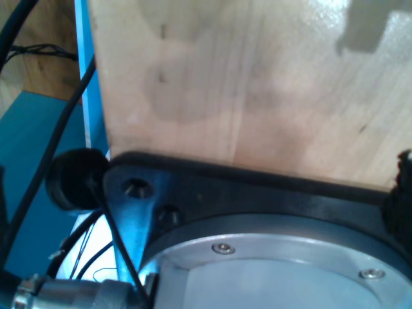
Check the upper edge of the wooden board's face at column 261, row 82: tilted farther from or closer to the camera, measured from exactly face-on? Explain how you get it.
Normal (right, down, forward): (-0.14, 0.70, -0.70)
Result: closer

